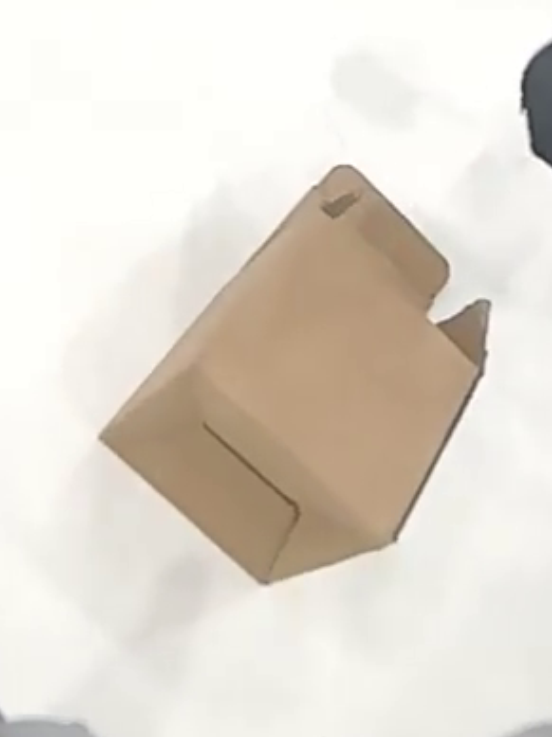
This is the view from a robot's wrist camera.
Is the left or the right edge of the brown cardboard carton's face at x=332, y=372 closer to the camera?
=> left
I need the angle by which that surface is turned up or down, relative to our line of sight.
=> 24° up
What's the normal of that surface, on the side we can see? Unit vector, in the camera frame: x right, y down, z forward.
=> (0.49, -0.34, -0.80)
